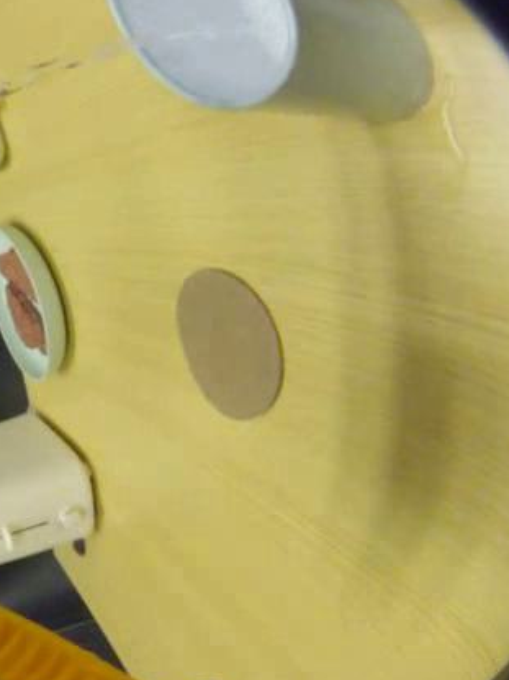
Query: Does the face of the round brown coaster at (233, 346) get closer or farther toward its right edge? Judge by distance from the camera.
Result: Closer
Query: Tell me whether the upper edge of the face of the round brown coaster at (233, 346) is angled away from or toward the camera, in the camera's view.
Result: Toward
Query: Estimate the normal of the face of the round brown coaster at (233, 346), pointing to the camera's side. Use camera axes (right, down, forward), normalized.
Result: x=-0.73, y=0.20, z=-0.65
